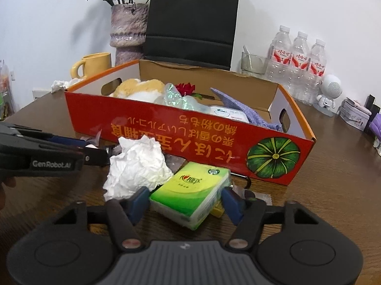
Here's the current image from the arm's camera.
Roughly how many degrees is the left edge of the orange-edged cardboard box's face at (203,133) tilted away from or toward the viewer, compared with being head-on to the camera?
Away by 14°.
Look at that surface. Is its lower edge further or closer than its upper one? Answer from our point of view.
Further.
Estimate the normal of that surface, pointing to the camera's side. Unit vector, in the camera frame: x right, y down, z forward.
(-0.26, 0.58, -0.77)
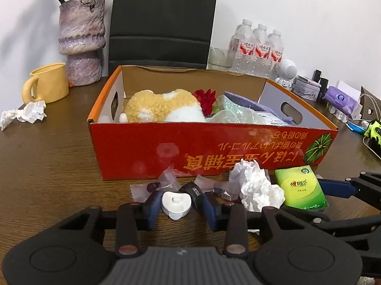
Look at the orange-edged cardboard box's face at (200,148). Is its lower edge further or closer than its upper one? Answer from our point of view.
Further.
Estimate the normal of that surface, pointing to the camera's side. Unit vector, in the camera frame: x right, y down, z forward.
(0.21, 0.62, -0.75)
